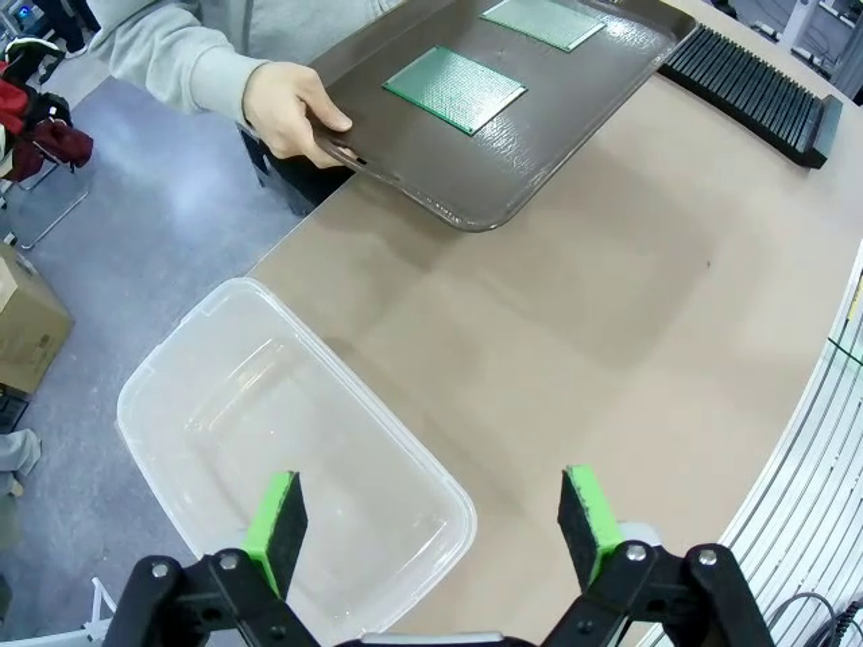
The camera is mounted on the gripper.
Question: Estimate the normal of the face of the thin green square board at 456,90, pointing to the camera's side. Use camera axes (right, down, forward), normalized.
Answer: [-0.17, -0.38, -0.91]

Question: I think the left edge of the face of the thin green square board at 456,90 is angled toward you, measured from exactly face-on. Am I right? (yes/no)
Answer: No

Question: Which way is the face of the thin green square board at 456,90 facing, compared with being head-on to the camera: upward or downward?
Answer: Upward

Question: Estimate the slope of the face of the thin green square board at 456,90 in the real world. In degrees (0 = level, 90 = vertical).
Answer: 5°

